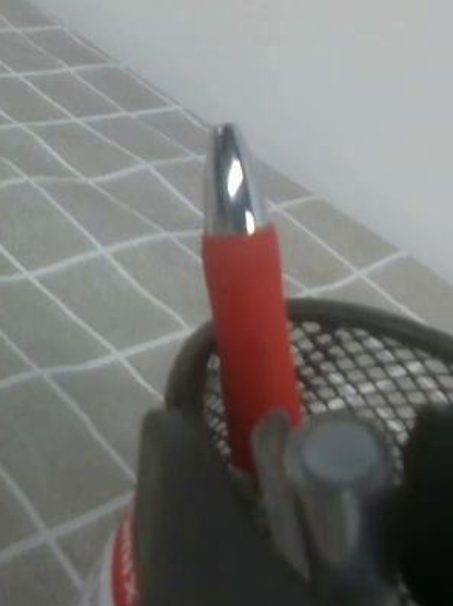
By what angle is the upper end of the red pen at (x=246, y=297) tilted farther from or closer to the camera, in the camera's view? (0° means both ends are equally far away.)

Farther from the camera by 7°

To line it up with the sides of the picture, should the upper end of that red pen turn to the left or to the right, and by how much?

Turn it to the right by 8°

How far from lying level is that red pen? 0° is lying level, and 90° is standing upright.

40°

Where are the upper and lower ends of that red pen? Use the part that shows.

(x=221, y=125) and (x=271, y=472)

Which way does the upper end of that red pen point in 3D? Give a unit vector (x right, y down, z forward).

[-0.13, -0.98, 0.12]

